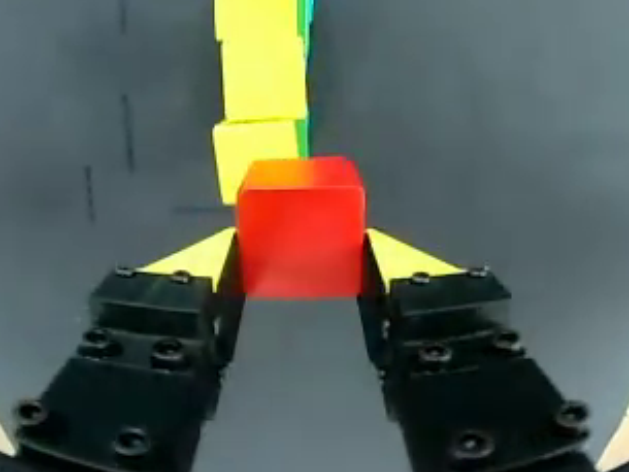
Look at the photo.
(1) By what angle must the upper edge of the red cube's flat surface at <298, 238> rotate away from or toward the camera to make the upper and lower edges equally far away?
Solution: turn it away from the camera by 25 degrees
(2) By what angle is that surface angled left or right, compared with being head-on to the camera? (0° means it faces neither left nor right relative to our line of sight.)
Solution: left by 2 degrees
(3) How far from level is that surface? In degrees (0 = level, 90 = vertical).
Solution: 3 degrees
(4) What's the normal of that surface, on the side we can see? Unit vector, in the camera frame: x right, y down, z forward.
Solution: (0.00, 0.42, -0.91)
